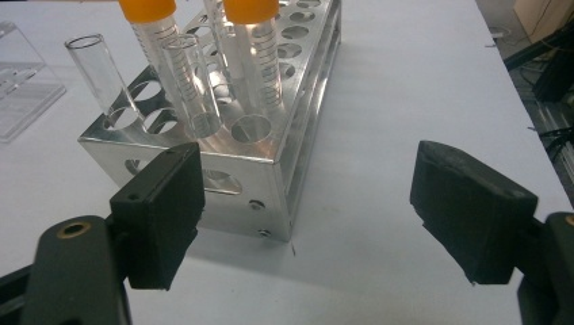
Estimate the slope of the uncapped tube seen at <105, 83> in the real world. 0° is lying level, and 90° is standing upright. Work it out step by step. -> Ends: upper <80, 36>; lower <127, 124>
Axis, lower to upper (right, down, forward): x=-0.08, y=-0.73, z=-0.68
Up: x=-0.09, y=-0.65, z=-0.76
Result: 84 deg
